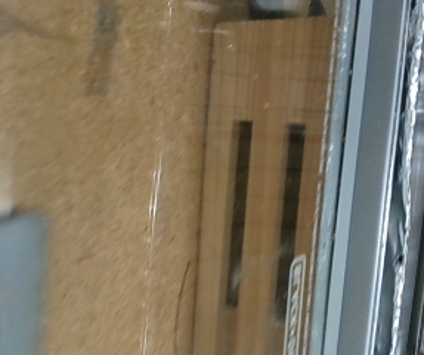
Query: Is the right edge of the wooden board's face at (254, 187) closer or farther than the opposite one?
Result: Closer
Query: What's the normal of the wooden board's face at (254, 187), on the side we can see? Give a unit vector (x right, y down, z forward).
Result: [-0.44, 0.09, -0.89]
